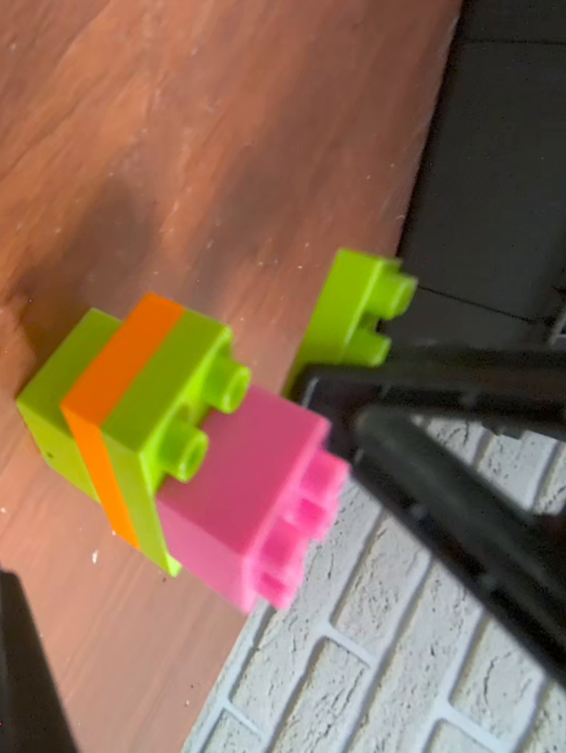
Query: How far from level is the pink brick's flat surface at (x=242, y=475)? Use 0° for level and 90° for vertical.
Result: 81 deg.
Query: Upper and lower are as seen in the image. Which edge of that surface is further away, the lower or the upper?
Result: Upper.
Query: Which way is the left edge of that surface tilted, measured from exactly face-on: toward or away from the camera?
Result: Toward.
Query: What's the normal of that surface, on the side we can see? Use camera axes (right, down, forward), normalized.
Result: [0.20, -0.51, -0.84]
